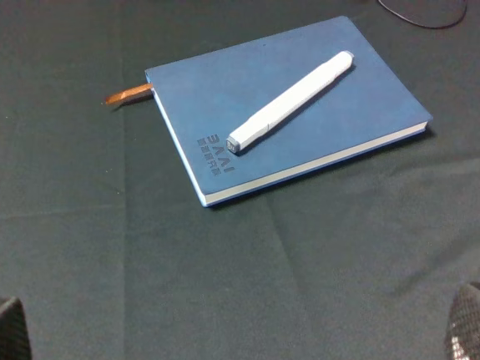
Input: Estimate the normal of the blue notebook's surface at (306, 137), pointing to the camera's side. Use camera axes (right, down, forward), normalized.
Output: (0.03, -0.60, -0.80)
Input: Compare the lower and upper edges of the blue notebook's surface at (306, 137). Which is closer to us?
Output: lower
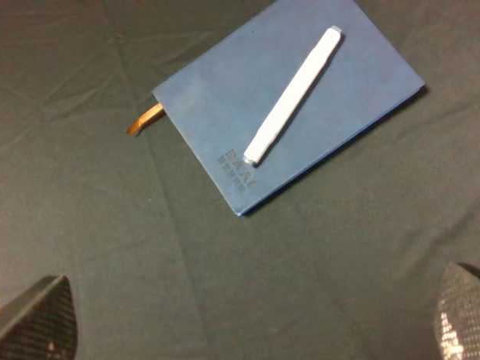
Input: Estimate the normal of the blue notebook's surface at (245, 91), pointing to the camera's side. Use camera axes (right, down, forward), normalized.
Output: (-0.14, -0.21, -0.97)
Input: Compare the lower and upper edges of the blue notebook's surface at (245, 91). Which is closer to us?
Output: lower
